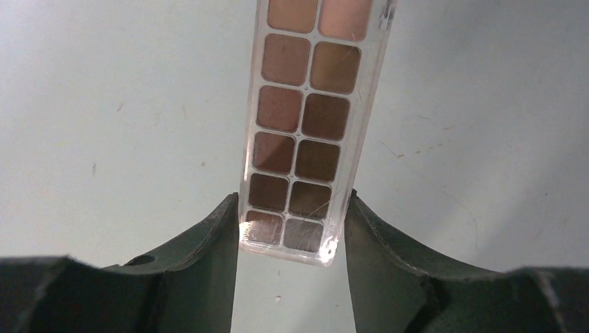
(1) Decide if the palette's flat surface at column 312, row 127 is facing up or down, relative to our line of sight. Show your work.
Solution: Normal (right, down, forward): x=-0.12, y=0.30, z=-0.95
Result: down
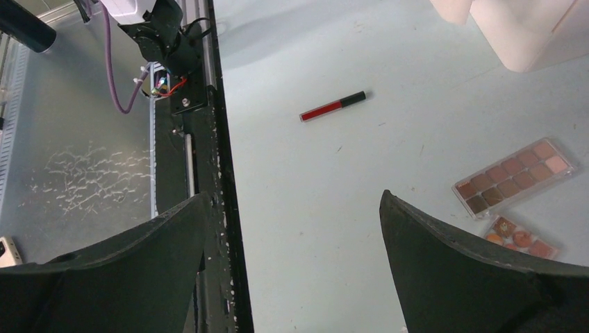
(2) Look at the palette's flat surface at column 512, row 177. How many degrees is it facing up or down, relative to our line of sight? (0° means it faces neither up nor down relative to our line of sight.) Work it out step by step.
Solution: Normal (right, down, forward): x=-0.24, y=-0.32, z=-0.92
Result: up by 18°
